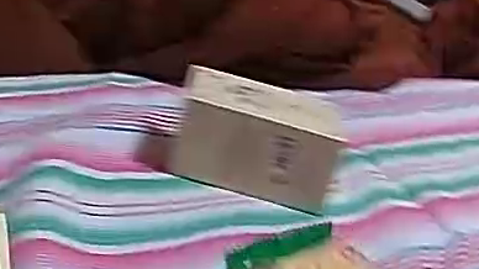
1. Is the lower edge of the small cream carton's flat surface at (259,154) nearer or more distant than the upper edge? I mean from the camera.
more distant
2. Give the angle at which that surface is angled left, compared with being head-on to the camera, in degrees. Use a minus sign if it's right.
1
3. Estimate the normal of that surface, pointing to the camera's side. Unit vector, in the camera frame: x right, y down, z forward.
(-0.04, 0.39, -0.92)
